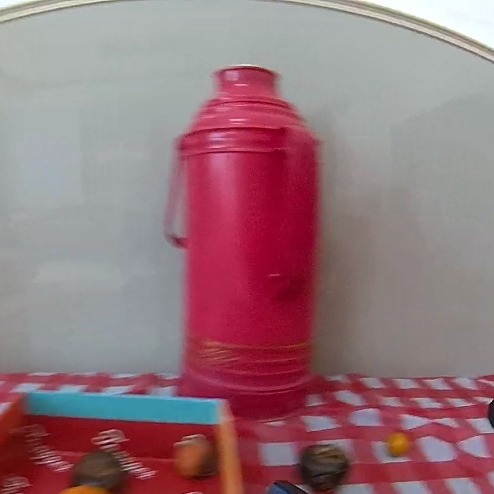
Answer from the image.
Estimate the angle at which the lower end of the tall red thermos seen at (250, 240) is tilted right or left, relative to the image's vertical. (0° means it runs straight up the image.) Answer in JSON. {"direction": "right", "degrees": 1}
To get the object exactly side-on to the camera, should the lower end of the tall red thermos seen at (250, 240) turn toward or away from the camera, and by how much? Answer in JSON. {"turn": "toward", "degrees": 3}
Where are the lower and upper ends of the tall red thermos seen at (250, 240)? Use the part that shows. (244, 419) and (240, 65)
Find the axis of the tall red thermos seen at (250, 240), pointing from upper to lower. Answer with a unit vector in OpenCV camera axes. (-0.01, 1.00, 0.06)
